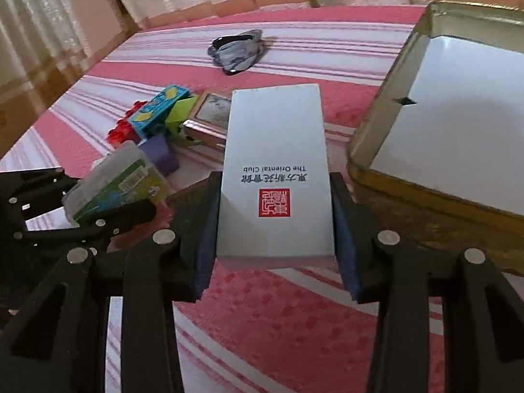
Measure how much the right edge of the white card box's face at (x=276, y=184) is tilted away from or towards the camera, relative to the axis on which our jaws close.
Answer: Towards the camera by 6°.
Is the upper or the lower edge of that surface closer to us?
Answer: The lower edge.
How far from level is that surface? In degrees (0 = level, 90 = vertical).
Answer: 19°.
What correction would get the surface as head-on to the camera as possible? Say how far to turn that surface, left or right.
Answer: Turn it right by 5°.
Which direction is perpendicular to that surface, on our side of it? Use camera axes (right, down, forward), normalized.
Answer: (-0.13, -0.33, -0.94)
